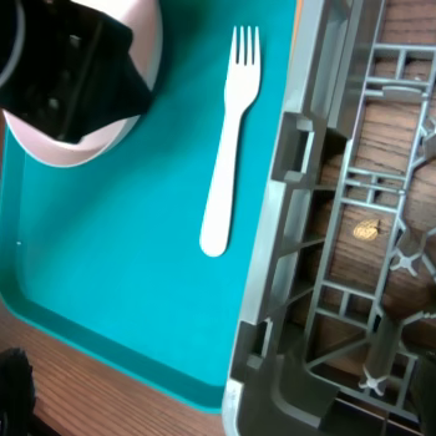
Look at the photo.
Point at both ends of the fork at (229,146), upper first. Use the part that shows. (251,27) and (208,255)
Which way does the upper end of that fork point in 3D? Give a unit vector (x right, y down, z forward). (0.19, -0.97, -0.16)
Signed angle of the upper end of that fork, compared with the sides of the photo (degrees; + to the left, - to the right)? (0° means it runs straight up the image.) -11
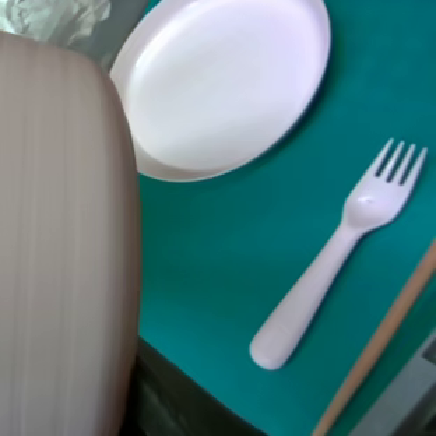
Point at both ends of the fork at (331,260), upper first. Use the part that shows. (412,144) and (258,365)
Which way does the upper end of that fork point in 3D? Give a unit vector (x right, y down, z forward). (0.49, -0.87, -0.04)
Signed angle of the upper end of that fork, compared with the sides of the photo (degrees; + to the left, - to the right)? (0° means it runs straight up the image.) -35
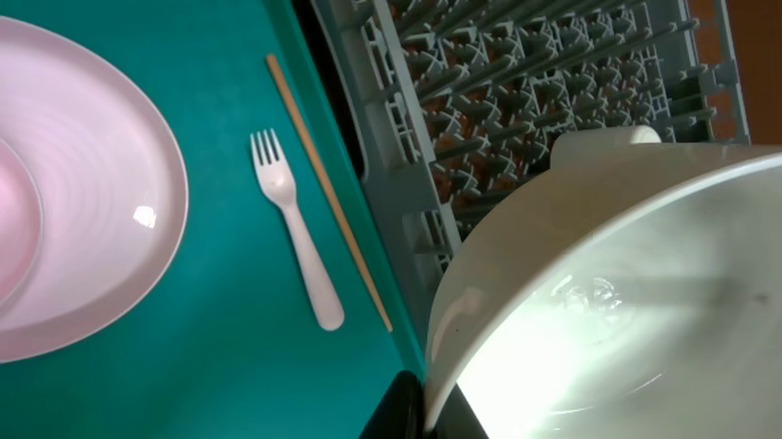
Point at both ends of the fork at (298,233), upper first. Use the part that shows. (259,132) and (336,329)
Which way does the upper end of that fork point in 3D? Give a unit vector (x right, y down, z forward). (-0.33, -0.94, -0.11)
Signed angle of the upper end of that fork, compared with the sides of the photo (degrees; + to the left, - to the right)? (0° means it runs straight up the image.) 21
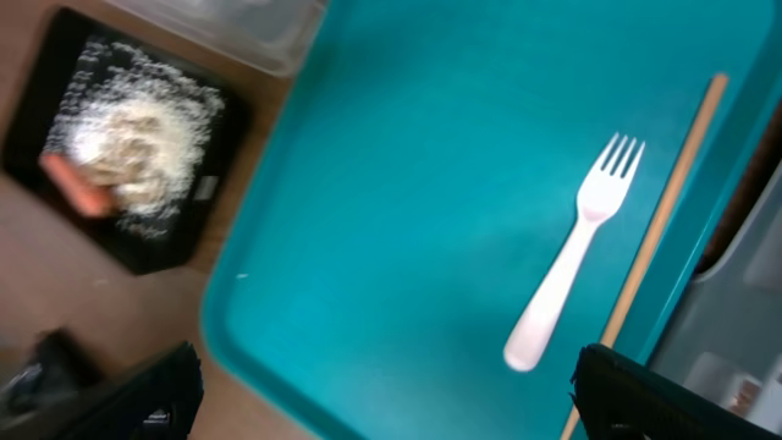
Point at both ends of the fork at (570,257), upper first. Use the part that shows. (630,137) and (514,369)
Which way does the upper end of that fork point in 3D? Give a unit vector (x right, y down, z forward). (0.42, -0.90, -0.07)
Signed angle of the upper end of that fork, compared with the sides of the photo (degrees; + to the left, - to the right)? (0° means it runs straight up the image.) -27
